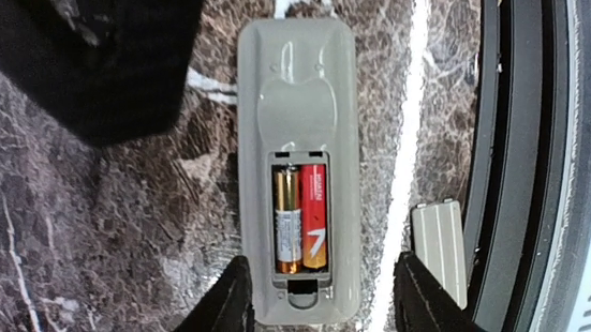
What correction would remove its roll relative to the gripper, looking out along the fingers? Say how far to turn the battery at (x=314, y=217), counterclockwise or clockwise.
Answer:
0 degrees
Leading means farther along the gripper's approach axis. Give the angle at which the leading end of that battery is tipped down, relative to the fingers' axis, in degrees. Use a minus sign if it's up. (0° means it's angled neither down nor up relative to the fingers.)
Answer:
-58
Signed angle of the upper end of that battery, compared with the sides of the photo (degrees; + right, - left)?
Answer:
-1
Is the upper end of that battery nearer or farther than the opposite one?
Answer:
nearer
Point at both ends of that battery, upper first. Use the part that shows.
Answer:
(x=314, y=165) and (x=315, y=269)
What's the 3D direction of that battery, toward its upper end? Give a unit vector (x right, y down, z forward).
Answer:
[-0.01, -0.99, -0.11]
